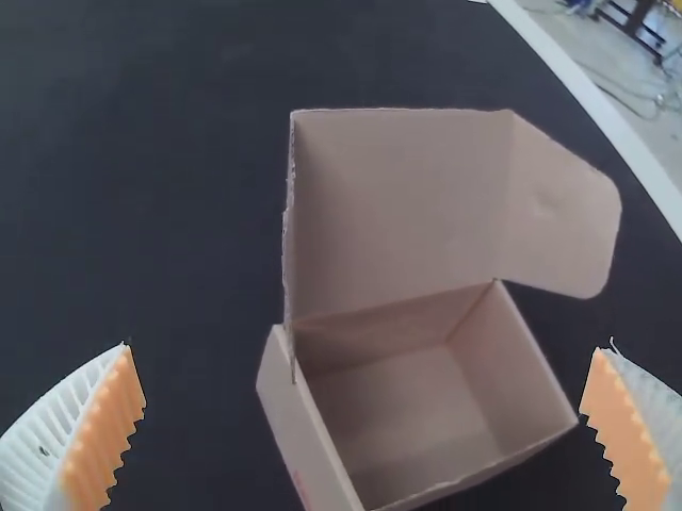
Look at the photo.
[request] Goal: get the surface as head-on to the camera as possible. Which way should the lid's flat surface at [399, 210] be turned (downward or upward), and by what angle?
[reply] Turn it 23° up
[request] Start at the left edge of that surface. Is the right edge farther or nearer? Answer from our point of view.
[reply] Farther
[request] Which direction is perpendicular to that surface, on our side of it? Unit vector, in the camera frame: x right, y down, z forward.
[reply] x=0.42, y=0.40, z=-0.82
